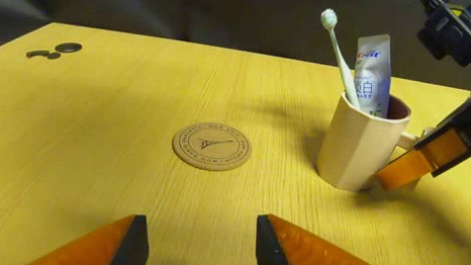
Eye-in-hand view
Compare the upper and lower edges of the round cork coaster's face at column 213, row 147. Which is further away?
Upper
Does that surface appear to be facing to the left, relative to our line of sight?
No
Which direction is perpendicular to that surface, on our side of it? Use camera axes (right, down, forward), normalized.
x=0.16, y=-0.80, z=-0.57
